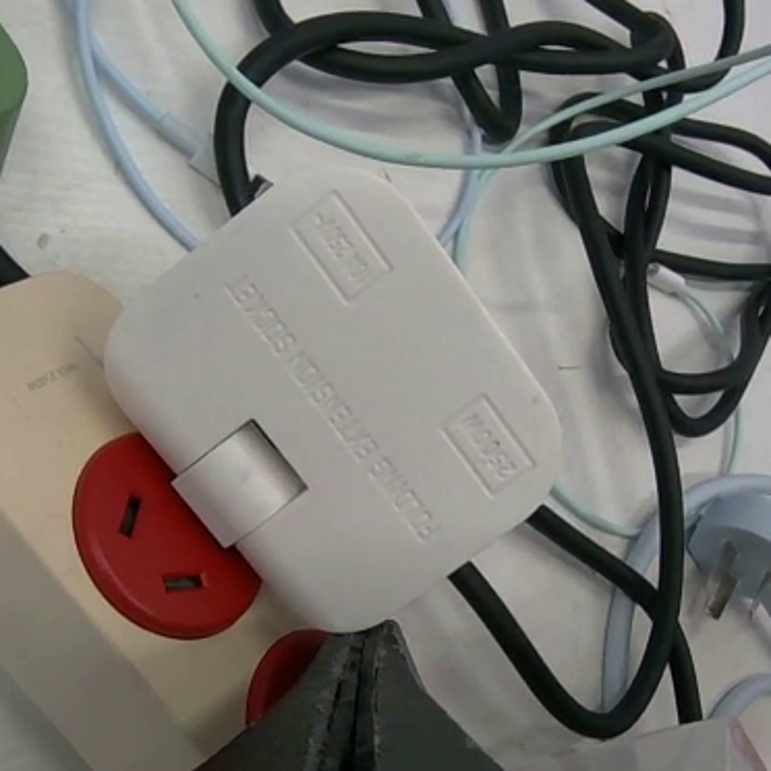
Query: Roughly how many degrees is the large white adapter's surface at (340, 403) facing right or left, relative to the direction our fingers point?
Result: 1 deg left
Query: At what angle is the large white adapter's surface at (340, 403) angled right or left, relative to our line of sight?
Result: 5 deg left
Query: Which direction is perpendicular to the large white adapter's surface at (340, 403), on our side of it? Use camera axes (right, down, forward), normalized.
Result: (-0.04, 0.02, -1.00)
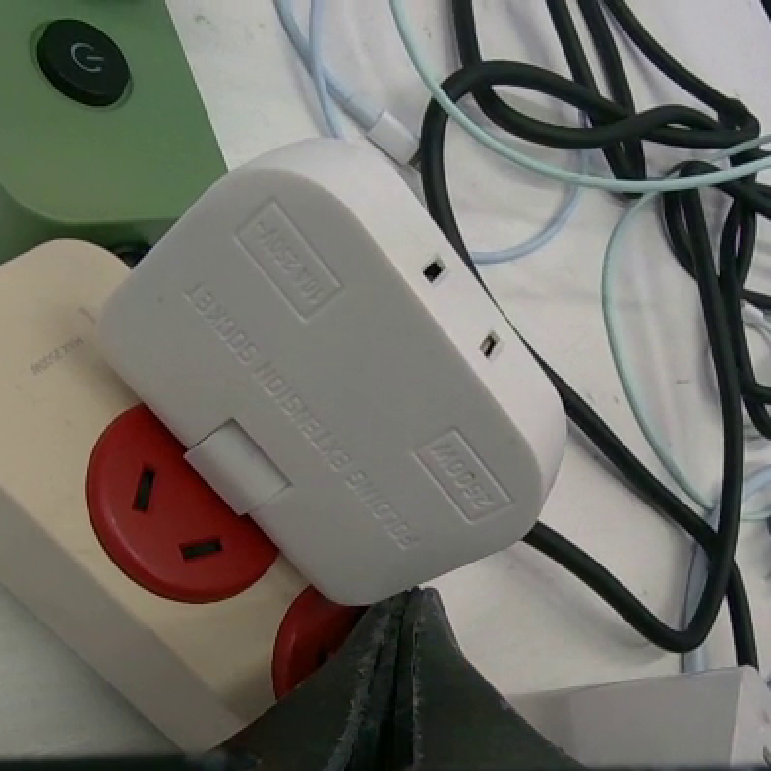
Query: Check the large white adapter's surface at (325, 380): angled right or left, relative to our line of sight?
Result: left
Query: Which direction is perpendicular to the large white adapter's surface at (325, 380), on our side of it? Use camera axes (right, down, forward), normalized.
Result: (-0.28, 0.38, -0.88)
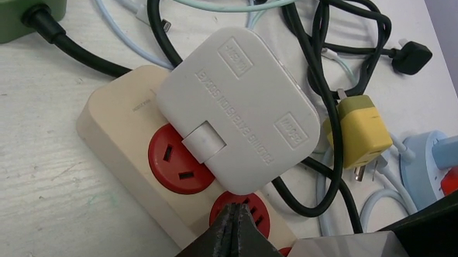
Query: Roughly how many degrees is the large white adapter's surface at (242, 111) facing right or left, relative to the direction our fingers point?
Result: 12 deg left
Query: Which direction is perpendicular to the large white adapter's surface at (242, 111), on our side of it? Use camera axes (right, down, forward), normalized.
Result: (-0.24, 0.17, -0.96)
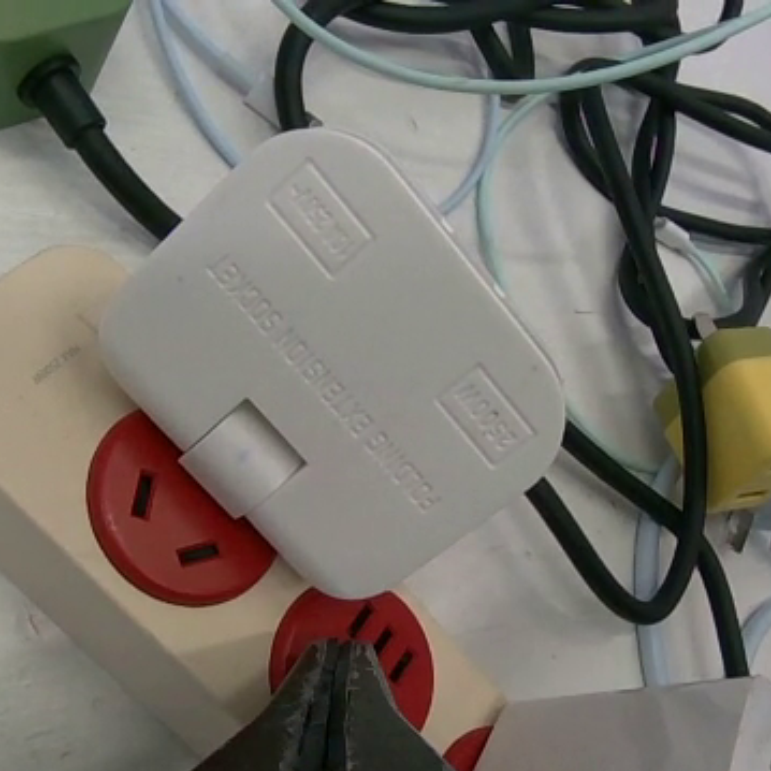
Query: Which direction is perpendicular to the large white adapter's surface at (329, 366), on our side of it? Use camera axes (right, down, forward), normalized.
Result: (-0.10, 0.21, -0.97)
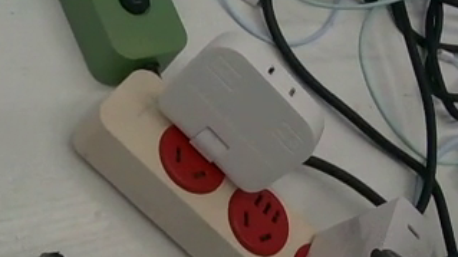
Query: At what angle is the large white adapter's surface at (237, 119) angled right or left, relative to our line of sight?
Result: 23 deg left
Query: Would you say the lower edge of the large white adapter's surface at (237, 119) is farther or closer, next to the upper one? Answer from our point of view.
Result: farther
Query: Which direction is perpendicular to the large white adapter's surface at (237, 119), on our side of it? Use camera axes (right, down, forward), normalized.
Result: (-0.35, 0.52, -0.78)
